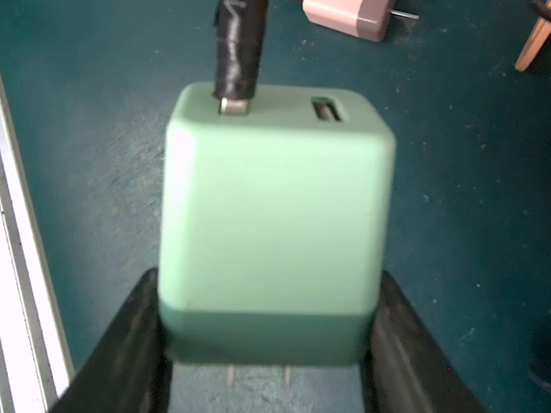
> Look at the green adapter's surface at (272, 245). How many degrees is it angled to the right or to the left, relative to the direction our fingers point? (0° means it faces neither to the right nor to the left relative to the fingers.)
Right by 2 degrees.
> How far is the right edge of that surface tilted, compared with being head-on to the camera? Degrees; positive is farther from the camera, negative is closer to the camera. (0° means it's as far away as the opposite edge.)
5
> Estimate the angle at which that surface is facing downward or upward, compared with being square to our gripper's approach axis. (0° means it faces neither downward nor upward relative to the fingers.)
Up by 18 degrees.
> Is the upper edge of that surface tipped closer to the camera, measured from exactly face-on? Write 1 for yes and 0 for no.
1
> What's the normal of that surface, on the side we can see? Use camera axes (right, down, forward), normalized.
[0.08, 0.44, -0.89]
